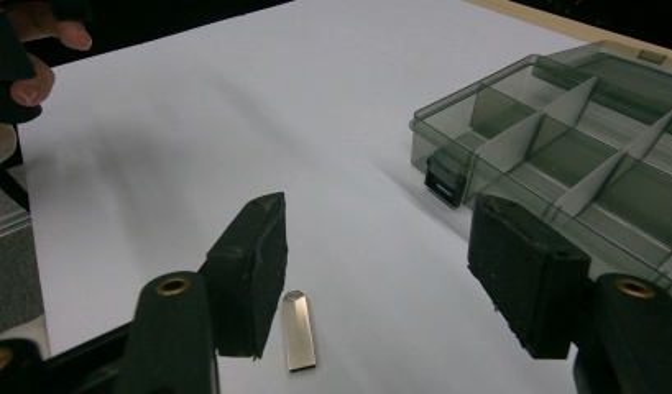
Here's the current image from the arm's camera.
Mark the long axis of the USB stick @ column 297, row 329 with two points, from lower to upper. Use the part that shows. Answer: column 302, row 369 and column 294, row 292
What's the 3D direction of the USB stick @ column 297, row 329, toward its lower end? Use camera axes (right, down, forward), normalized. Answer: (0.17, 0.71, -0.68)
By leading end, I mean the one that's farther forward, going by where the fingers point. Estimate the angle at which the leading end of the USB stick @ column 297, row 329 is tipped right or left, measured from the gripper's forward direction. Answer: Left by 12°.
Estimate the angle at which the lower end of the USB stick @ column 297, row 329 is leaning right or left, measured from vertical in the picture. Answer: Right by 6°.
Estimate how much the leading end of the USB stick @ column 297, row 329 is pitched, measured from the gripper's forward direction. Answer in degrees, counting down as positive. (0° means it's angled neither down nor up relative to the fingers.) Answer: -28
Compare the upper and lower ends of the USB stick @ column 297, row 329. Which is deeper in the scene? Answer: Upper.
